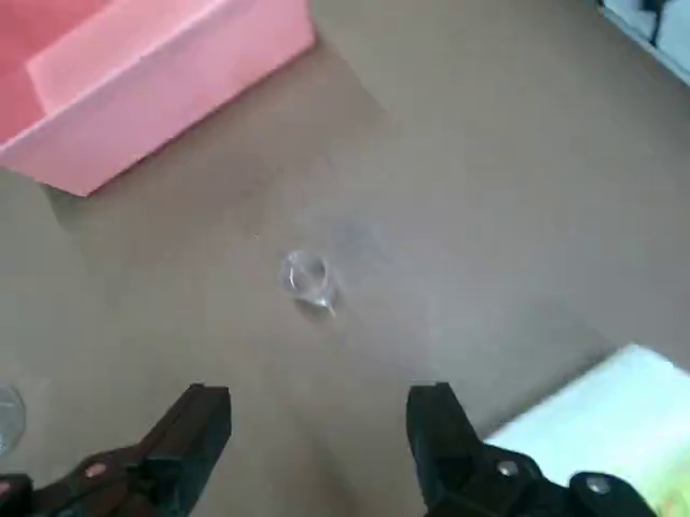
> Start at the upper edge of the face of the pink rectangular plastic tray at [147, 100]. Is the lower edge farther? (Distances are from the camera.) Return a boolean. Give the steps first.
Normal (right, down, forward): [0.52, 0.82, -0.23]
Result: true
